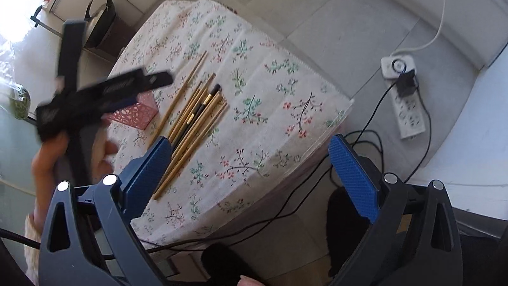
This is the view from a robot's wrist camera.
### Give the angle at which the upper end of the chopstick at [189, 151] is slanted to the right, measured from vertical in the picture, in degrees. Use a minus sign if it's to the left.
37

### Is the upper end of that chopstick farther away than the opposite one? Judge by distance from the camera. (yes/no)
No

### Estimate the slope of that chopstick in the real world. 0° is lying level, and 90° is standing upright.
2°

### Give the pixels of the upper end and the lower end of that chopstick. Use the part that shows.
[227, 102] and [153, 199]

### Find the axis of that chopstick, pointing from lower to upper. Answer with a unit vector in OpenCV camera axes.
(0.61, -0.77, -0.16)

